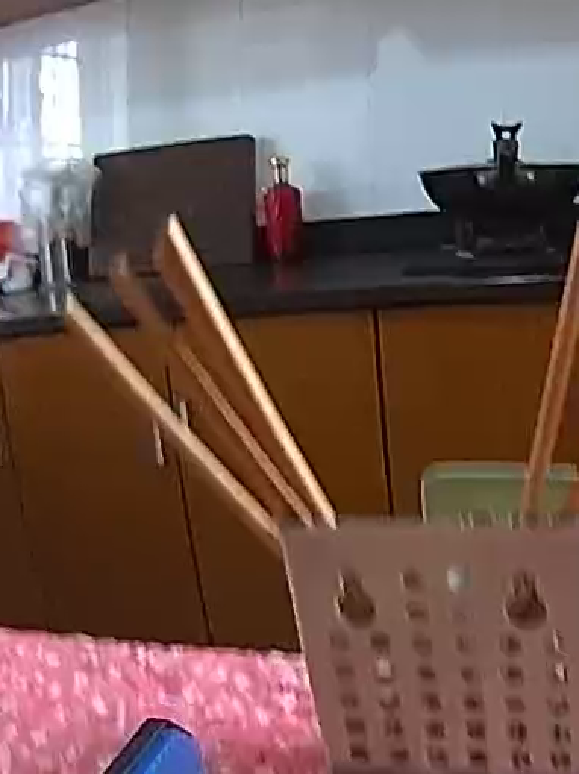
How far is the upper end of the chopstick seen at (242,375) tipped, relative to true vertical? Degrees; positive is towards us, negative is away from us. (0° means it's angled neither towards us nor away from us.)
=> 11
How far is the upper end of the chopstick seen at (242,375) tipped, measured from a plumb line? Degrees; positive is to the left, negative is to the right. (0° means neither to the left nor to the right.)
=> 24
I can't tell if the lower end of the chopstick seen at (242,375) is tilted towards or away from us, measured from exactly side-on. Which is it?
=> Away.
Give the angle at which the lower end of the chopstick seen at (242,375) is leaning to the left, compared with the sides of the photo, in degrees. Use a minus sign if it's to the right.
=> -30
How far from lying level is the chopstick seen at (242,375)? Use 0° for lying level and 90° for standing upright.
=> 64 degrees.
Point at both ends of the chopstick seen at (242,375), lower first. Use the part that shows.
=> (332,526) and (158,222)
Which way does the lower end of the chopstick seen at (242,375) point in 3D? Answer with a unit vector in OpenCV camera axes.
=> (0.47, 0.81, 0.35)
